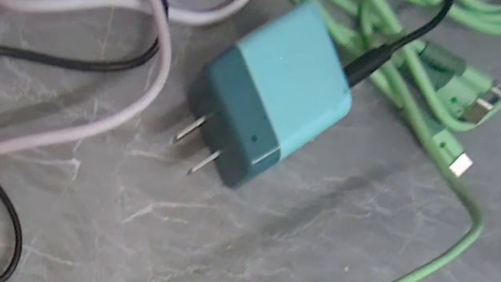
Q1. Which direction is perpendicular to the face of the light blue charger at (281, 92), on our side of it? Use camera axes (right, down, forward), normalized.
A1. x=0.37, y=-0.28, z=-0.88

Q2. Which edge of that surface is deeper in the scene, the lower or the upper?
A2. the upper edge

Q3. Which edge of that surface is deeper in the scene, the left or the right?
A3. the right edge

